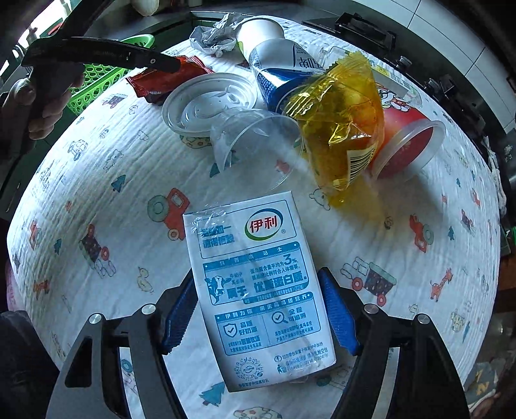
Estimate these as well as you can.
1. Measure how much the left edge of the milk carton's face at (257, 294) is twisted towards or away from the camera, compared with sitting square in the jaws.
3 degrees towards.
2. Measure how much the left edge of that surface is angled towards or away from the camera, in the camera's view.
4 degrees towards.
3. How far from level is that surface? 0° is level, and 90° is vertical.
5 degrees.
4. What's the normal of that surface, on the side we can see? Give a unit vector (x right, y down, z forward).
[0.07, -0.41, -0.91]
